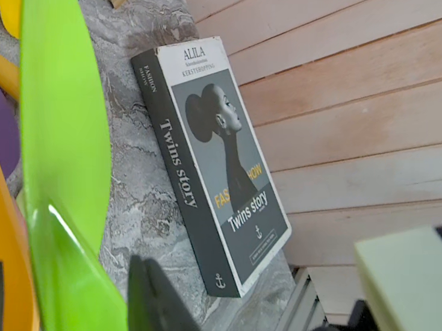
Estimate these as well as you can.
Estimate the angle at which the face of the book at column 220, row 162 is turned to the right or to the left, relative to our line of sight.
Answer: 59 deg to the right
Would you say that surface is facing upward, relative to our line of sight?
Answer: yes
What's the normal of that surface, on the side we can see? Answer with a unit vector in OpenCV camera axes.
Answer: [0.84, -0.18, -0.51]
